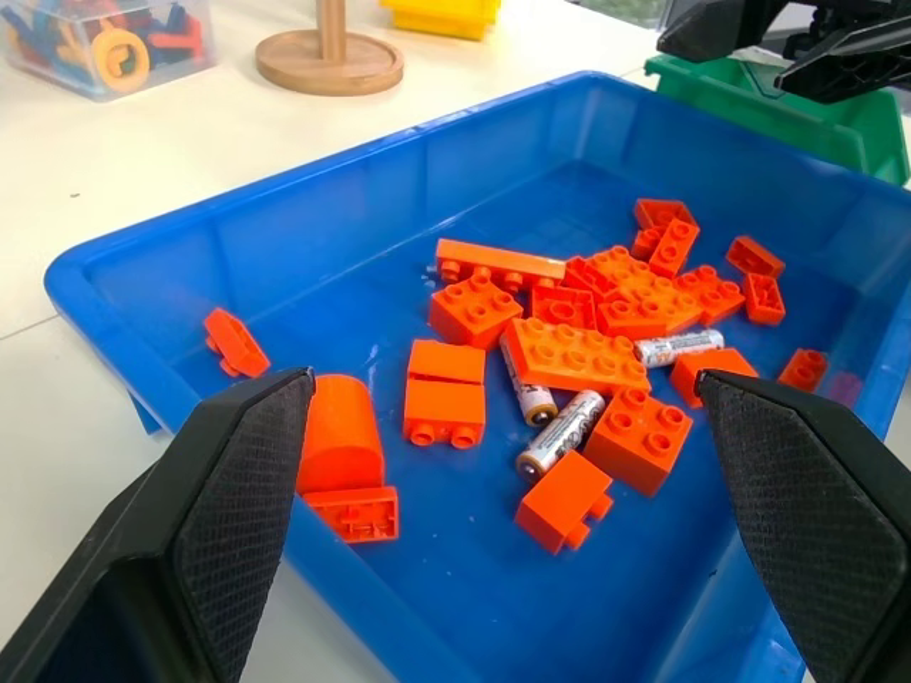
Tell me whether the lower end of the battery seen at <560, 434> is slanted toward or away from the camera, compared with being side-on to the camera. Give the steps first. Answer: Ends: lower <522, 475>; upper <599, 394>
Axis, upper to lower (right, down, forward): x=-0.67, y=0.51, z=-0.54
Result: Toward
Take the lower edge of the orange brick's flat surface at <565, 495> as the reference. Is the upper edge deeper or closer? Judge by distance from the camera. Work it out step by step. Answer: Normal (right, down, forward): x=0.07, y=-0.71, z=-0.70
Result: Deeper
